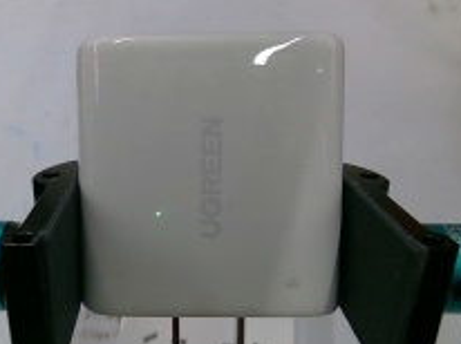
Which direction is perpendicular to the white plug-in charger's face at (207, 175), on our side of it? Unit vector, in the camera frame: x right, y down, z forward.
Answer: [0.07, 0.02, -1.00]
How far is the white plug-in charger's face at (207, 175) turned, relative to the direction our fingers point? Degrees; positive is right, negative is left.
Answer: -4
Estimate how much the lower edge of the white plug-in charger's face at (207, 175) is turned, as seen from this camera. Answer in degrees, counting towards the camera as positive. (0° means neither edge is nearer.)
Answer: -2
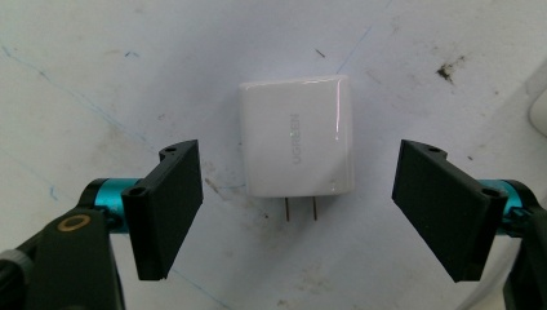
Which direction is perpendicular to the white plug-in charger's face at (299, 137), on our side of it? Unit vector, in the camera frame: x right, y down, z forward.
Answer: [-0.11, 0.17, -0.98]
